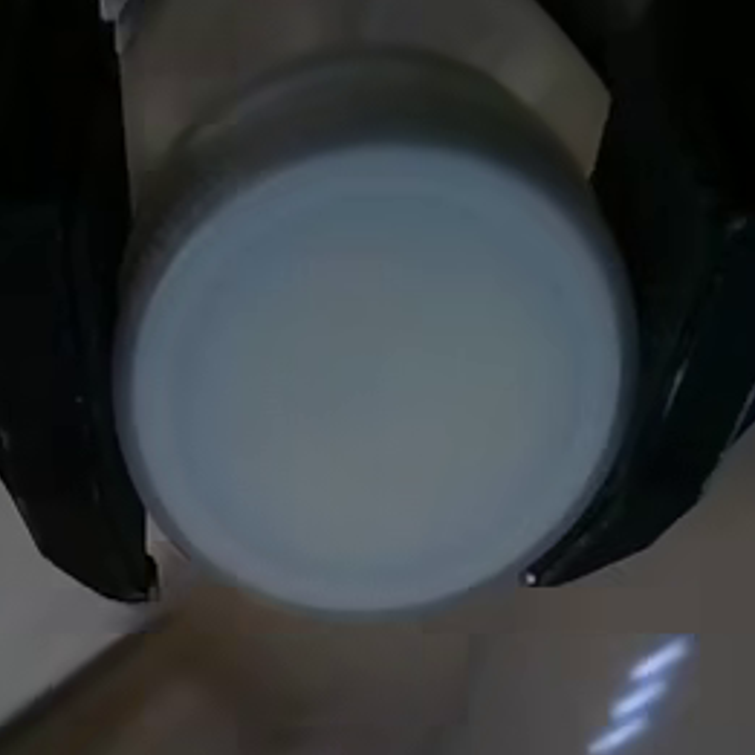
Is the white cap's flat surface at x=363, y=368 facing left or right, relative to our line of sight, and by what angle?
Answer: Right by 5 degrees.
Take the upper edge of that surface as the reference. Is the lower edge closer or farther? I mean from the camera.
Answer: Farther.
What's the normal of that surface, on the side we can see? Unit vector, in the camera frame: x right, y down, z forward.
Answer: (0.09, 0.40, -0.91)
